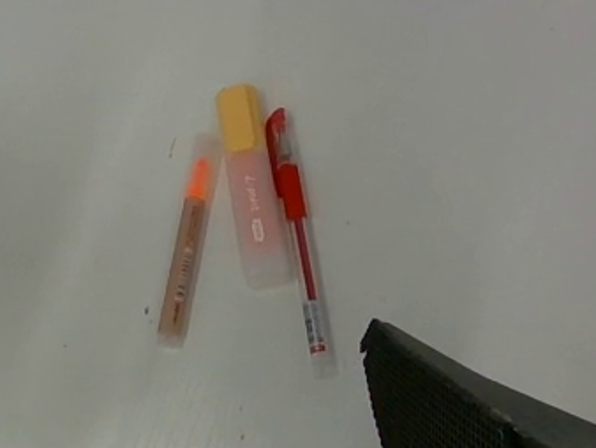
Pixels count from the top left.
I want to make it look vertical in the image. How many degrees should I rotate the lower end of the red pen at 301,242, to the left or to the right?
turn it 11° to the left
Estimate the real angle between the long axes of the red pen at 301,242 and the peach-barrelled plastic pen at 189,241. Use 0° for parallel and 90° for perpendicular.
17°
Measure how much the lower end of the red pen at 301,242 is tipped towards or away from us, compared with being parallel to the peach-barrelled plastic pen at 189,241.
0°
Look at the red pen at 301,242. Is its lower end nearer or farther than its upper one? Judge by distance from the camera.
nearer
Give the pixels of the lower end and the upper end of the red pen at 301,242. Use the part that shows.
327,376 and 274,109
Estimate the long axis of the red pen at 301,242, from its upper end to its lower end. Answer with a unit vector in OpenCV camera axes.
x=0.18, y=0.91, z=-0.37
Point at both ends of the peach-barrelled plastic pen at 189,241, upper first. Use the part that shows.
208,135 and 169,346
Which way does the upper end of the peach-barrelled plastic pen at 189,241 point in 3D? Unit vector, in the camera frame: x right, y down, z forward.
x=0.12, y=-0.92, z=0.37
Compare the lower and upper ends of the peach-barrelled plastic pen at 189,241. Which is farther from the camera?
the upper end
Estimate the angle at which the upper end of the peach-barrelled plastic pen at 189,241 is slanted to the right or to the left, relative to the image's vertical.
10° to the right
